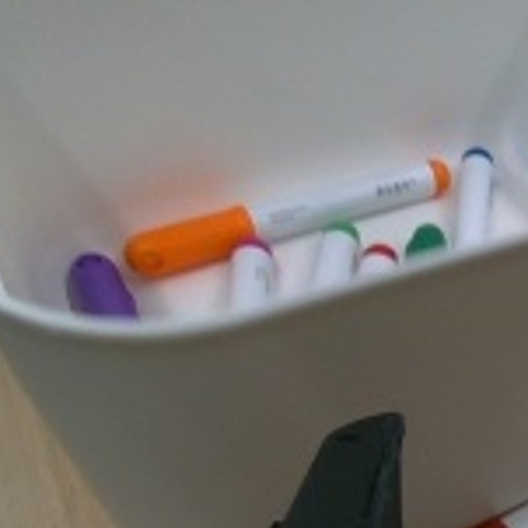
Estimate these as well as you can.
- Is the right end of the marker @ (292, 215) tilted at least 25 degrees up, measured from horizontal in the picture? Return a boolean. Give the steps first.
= Ends: right (450, 176); left (126, 257)
Result: False
